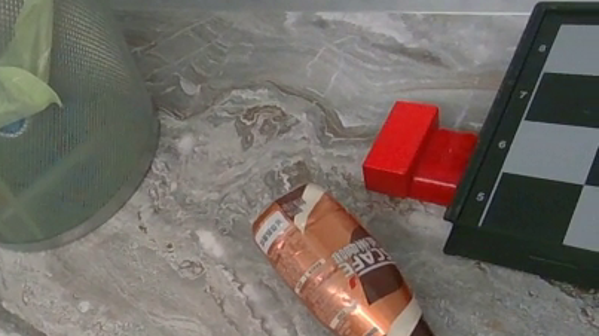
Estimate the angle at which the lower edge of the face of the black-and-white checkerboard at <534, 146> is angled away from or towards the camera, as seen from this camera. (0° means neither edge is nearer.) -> 38 degrees towards.
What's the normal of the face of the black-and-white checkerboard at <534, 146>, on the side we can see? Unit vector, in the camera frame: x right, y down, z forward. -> x=-0.20, y=-0.60, z=-0.77
